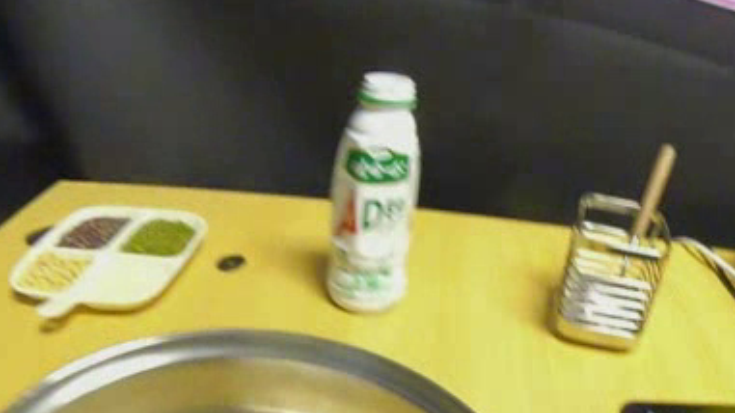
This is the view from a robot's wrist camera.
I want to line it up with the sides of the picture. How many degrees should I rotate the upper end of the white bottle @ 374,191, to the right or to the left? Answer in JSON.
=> {"turn": "left", "degrees": 6}
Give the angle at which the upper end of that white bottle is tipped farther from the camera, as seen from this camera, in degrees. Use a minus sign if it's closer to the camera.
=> -15
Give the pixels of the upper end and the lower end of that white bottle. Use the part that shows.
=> 389,72 and 365,311
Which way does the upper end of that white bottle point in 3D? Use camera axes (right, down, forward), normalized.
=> [0.06, -0.96, -0.27]
